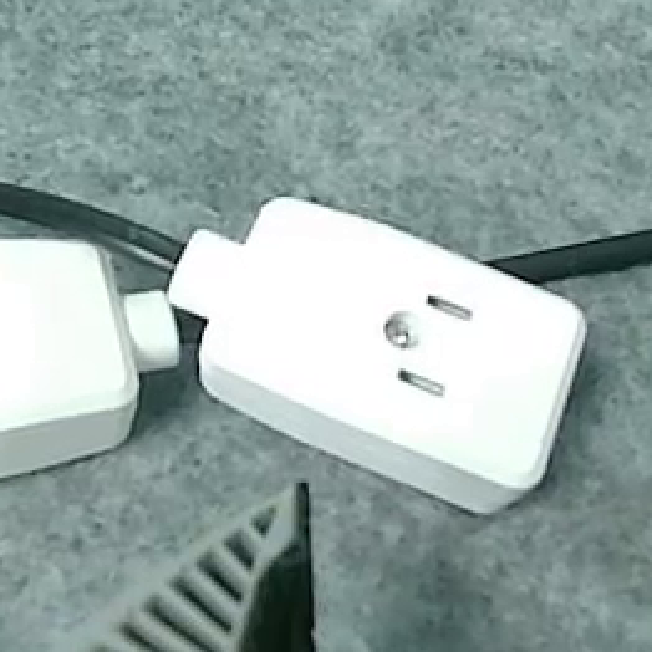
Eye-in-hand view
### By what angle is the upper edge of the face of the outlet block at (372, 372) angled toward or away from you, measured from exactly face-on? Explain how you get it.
Normal (right, down, forward): x=-0.01, y=-0.31, z=-0.95
Result: 16 degrees away.

